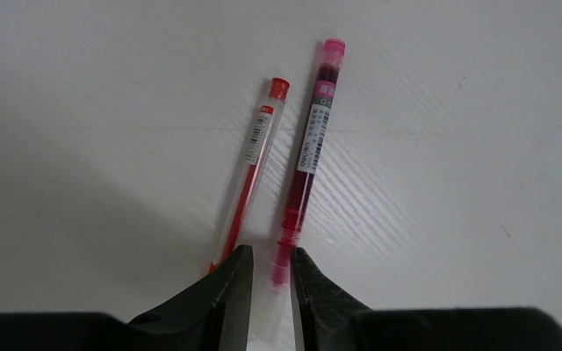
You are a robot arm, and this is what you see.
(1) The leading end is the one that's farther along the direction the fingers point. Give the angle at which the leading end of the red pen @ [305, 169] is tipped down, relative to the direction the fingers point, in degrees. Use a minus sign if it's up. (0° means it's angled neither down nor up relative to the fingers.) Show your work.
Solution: Ends: upper [337, 39]; lower [275, 288]
Axis, lower to upper (right, down, forward): (0.23, -0.97, 0.00)
Fingers: (0.00, -0.70, 0.72)
Result: -45
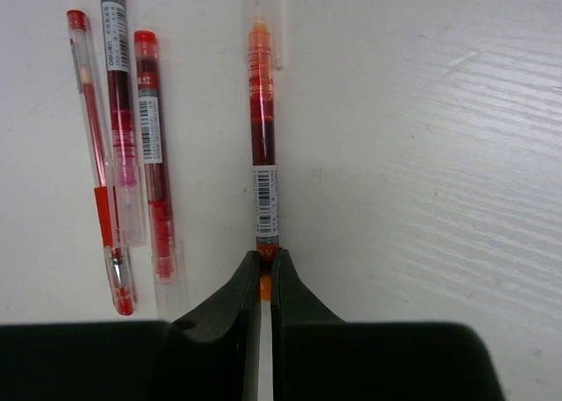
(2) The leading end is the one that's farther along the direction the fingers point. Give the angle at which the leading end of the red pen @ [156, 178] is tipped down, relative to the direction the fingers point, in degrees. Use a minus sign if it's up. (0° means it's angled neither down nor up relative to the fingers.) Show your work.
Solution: Ends: upper [143, 30]; lower [170, 313]
Axis, lower to upper (right, down, forward): (-0.03, -0.99, -0.13)
Fingers: (0.00, -0.74, 0.67)
Result: -50
